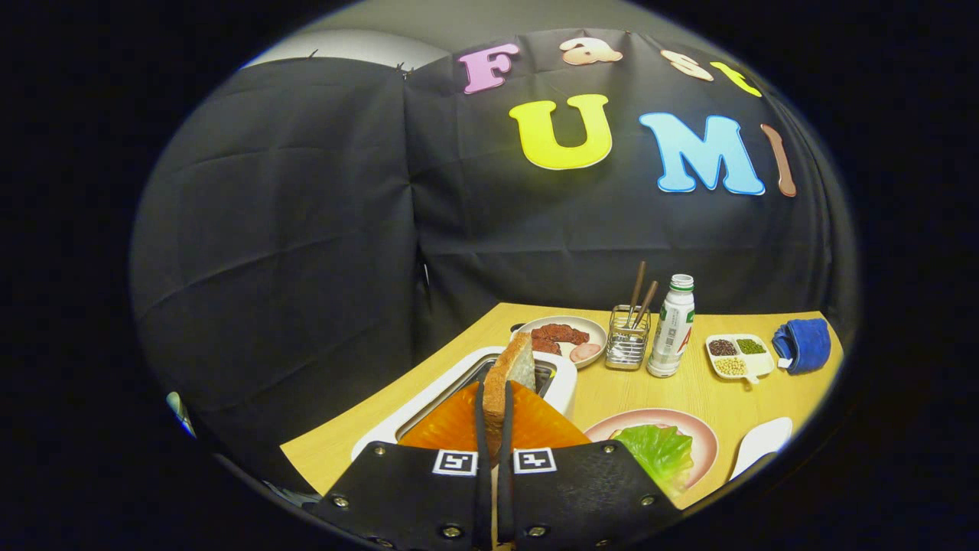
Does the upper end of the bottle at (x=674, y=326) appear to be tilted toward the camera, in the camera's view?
yes
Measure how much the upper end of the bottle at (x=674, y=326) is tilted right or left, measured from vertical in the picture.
right by 14 degrees
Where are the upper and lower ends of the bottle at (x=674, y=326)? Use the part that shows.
(x=684, y=274) and (x=658, y=377)
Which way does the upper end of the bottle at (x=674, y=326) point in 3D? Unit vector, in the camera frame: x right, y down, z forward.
(-0.08, -0.97, -0.23)
